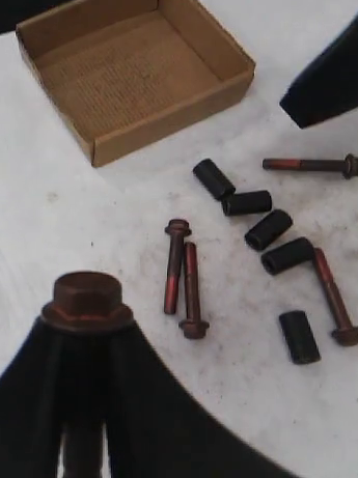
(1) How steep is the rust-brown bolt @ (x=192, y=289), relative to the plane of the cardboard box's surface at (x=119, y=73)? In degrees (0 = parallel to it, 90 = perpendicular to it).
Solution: 2°
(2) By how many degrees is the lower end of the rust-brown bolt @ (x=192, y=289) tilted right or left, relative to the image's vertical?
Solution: right by 3°
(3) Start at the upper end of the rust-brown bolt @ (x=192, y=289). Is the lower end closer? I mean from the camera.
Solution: yes
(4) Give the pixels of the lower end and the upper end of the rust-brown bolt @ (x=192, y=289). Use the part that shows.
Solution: (x=194, y=339) and (x=189, y=242)
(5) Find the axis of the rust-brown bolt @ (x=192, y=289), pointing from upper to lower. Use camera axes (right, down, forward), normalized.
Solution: x=0.03, y=0.88, z=-0.48
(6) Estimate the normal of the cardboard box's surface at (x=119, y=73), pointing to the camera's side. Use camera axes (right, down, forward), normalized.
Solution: x=0.11, y=-0.45, z=-0.88
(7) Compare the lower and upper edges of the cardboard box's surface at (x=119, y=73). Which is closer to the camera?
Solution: lower
